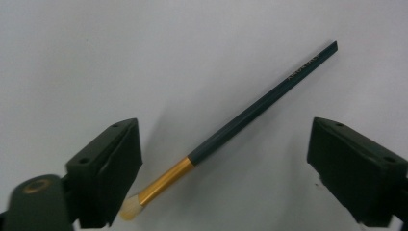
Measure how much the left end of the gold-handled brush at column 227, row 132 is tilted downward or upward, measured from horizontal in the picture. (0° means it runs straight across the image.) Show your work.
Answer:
Ends: left column 121, row 216; right column 337, row 44
Result: 38 degrees down
